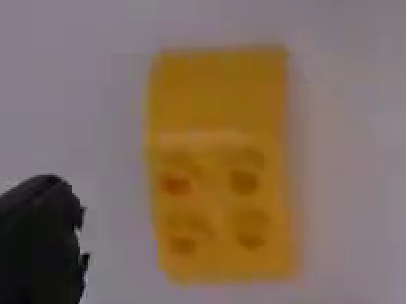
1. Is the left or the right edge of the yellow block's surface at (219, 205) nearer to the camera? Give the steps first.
Normal (right, down, forward): [-0.16, 0.48, -0.86]
Result: right
